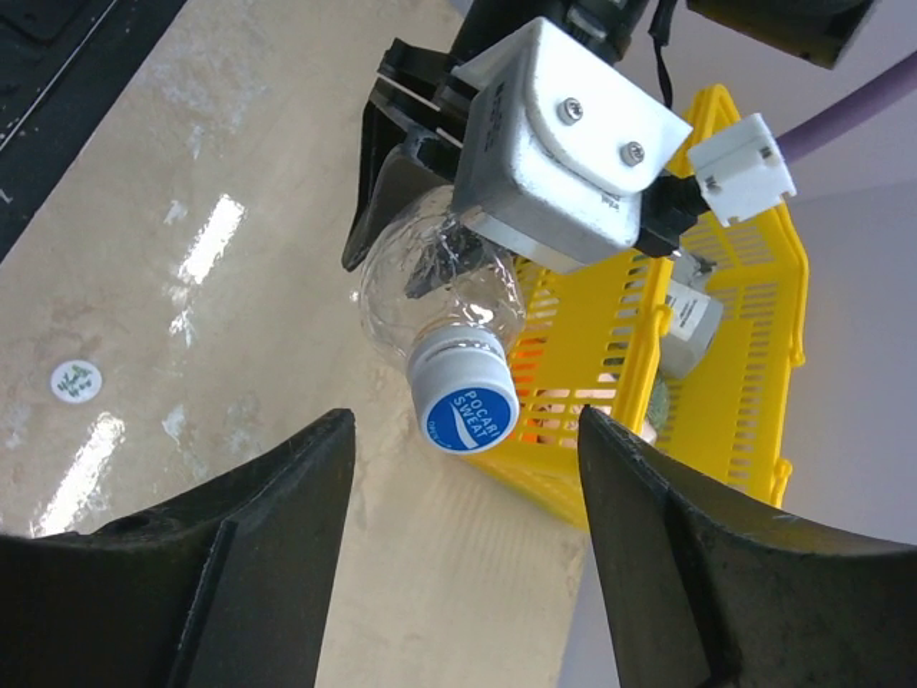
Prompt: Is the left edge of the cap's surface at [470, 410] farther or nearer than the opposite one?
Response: nearer

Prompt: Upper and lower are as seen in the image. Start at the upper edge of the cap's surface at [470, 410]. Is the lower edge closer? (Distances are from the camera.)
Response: no

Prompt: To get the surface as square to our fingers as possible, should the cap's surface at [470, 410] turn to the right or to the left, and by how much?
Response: turn it 8 deg left

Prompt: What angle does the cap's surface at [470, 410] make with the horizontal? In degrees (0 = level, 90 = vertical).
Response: 48 deg

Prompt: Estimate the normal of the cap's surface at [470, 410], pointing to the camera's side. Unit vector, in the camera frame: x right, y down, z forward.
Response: x=0.11, y=0.49, z=-0.86

